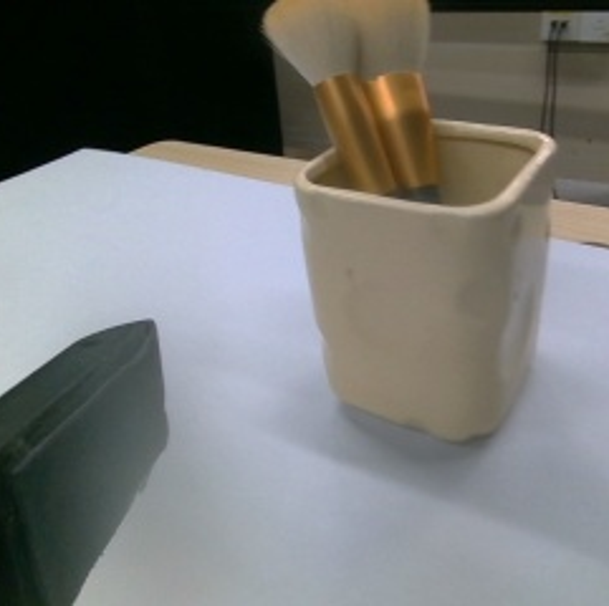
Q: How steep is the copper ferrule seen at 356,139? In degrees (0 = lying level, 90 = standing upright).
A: 70°
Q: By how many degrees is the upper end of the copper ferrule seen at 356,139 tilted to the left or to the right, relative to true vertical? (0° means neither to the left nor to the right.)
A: 17° left
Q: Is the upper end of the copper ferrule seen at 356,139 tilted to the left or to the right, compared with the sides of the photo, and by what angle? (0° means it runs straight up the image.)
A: 22° left
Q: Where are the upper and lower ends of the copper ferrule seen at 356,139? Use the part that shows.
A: 331,77 and 380,198
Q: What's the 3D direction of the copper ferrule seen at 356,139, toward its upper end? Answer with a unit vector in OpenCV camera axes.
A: x=-0.42, y=-0.85, z=-0.33
